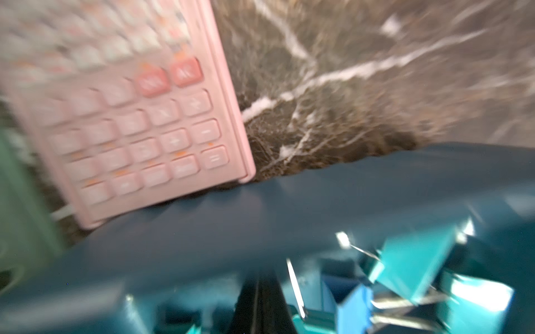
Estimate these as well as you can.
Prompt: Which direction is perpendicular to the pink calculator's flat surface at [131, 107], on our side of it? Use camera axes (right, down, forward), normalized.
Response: [0.13, 0.28, -0.95]

